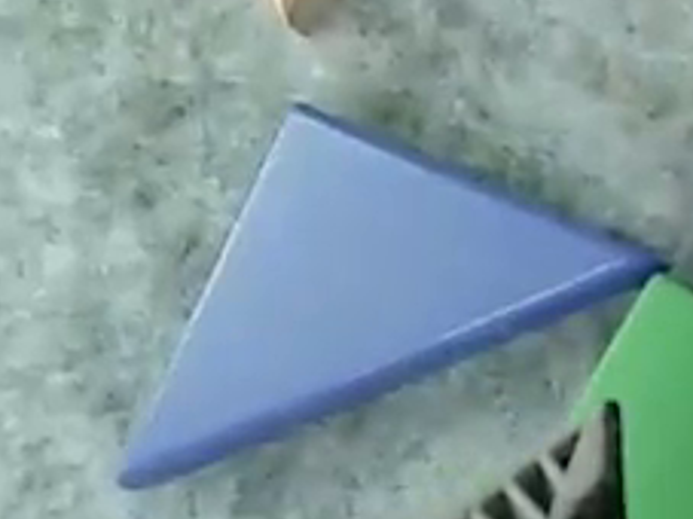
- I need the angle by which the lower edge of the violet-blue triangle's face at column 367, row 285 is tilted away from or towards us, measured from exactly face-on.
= Towards us by 10 degrees
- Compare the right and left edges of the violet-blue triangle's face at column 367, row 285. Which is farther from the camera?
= The left edge
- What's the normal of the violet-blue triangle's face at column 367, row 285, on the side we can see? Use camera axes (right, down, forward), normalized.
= [-0.53, -0.17, -0.83]
